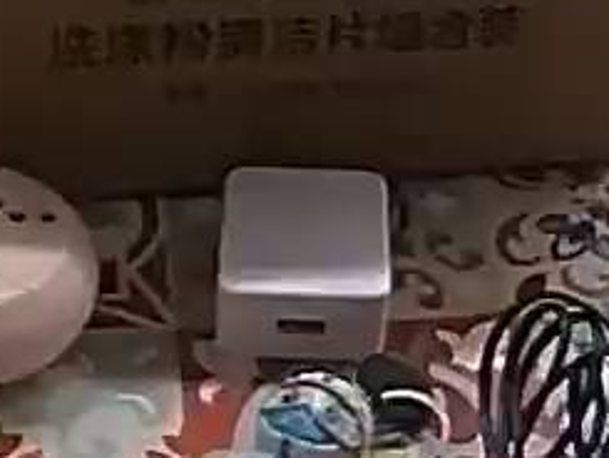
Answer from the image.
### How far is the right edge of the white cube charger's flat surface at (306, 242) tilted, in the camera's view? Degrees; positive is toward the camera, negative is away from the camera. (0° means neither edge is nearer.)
-4

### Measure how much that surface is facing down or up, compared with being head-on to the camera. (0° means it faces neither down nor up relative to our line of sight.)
51° up

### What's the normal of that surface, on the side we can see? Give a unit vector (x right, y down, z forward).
(0.04, -0.78, -0.62)

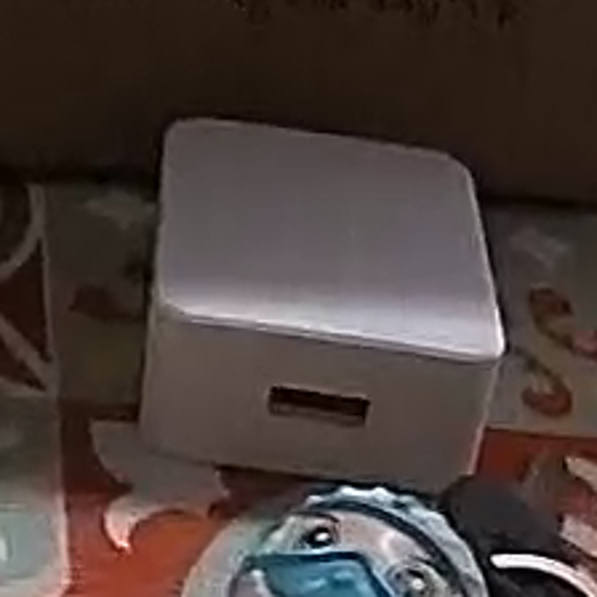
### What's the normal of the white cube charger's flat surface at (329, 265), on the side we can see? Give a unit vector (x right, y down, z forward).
(0.15, -0.82, -0.55)

